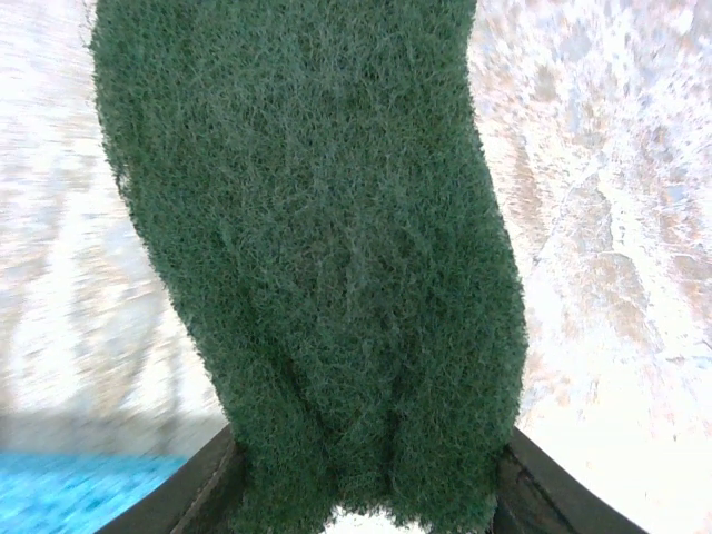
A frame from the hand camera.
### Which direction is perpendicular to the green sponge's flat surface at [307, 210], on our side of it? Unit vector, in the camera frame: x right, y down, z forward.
[-0.04, 0.11, -0.99]

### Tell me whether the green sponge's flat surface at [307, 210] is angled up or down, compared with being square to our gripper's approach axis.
Up.

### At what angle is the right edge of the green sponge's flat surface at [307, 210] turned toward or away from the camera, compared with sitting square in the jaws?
1 degree toward.

